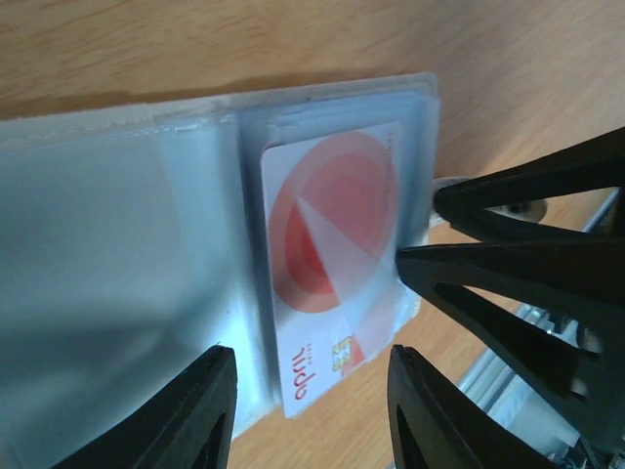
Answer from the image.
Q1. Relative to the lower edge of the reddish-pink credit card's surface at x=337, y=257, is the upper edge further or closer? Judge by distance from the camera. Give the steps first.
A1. Normal (right, down, forward): x=0.66, y=0.26, z=-0.71
Result: Closer.

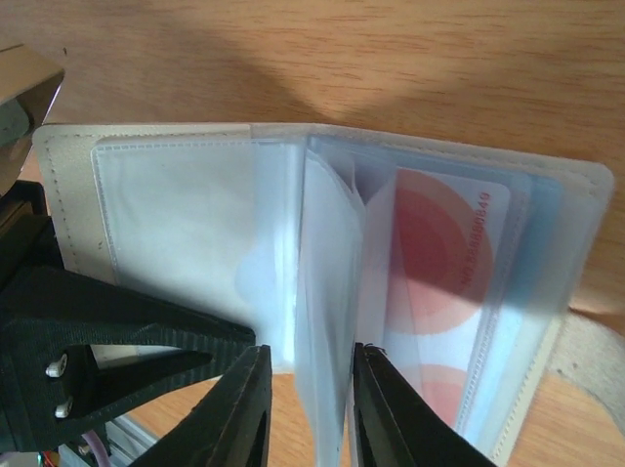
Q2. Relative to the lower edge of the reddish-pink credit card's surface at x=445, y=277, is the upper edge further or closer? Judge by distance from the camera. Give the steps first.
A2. Normal (right, down, forward): x=-0.46, y=0.34, z=-0.82
Result: Closer.

